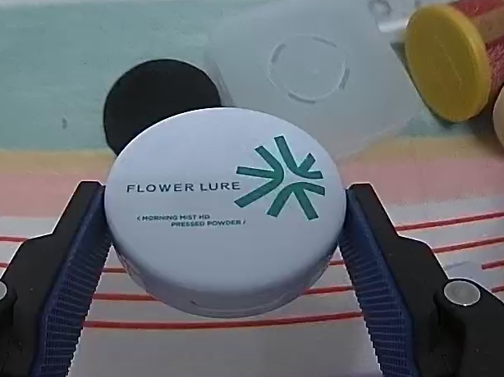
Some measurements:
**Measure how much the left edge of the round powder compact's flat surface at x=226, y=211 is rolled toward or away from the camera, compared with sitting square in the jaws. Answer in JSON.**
{"direction": "none", "degrees": 0}

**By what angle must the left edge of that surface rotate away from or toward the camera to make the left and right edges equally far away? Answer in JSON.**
{"turn": "away", "degrees": 2}

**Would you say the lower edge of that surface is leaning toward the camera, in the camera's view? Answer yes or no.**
yes

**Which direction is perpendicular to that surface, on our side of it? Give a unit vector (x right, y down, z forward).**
(0.07, -0.47, -0.88)

